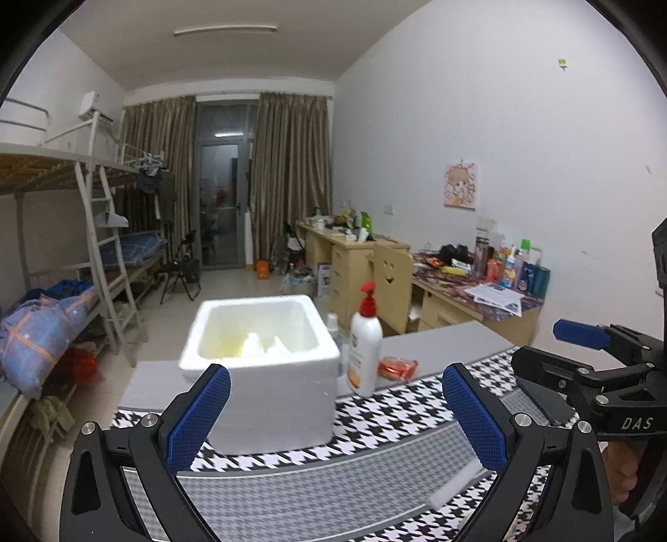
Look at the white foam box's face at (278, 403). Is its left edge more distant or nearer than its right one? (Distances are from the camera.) nearer
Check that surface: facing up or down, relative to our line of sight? down
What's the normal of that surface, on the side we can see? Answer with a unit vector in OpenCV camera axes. x=0.29, y=0.28, z=-0.91
